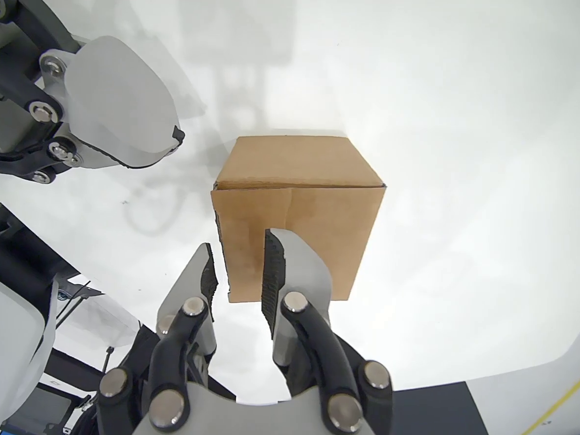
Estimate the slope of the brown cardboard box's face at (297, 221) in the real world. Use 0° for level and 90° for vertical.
4 deg
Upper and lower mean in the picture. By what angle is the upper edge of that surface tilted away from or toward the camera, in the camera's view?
Toward the camera by 29 deg
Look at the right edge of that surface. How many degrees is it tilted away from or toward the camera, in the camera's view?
Away from the camera by 6 deg
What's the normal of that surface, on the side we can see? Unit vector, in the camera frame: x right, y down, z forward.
x=0.06, y=0.47, z=-0.88
